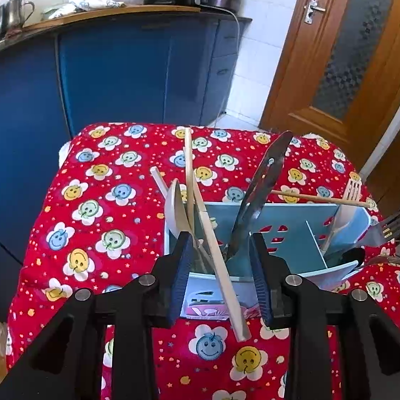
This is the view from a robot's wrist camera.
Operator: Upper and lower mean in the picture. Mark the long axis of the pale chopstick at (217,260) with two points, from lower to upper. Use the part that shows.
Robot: (246,340) and (192,178)
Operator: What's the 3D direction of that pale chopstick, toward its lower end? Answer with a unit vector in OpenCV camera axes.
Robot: x=0.22, y=0.72, z=-0.66
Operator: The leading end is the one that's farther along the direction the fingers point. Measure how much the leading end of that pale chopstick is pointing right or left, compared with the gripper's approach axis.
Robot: Left by 19°.
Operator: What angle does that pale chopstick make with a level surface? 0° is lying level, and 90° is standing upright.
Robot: 5°.
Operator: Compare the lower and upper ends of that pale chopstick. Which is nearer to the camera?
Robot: The lower end.
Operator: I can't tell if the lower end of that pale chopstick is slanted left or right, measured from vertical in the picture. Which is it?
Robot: Right.
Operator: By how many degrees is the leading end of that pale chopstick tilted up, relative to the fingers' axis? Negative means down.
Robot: 28
